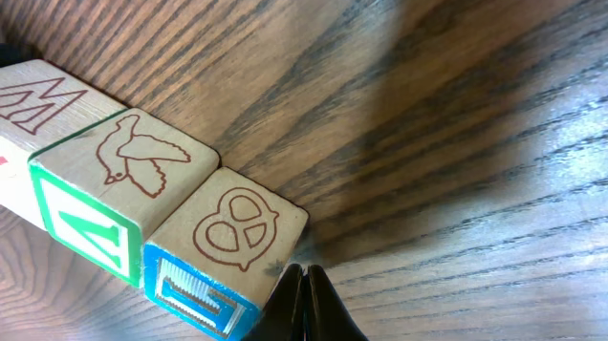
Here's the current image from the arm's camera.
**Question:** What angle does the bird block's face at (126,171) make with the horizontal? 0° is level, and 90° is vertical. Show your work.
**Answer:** Normal (right, down, forward): [0.32, -0.70, -0.64]
Up: [-0.33, 0.53, -0.78]
Result: 89 degrees

